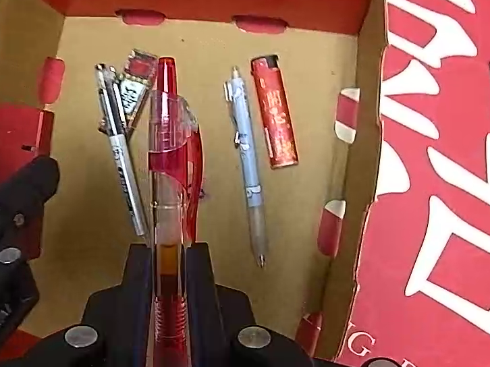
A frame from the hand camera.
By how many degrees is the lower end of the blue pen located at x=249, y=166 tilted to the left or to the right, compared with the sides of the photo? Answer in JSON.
{"direction": "right", "degrees": 9}
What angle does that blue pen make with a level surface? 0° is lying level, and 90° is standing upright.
1 degree.
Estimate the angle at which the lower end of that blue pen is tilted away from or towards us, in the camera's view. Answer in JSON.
{"direction": "towards", "degrees": 4}
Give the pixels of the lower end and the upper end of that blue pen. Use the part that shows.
x=263, y=266 and x=231, y=66
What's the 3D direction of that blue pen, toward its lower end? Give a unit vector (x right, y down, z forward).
[0.15, 0.99, -0.03]
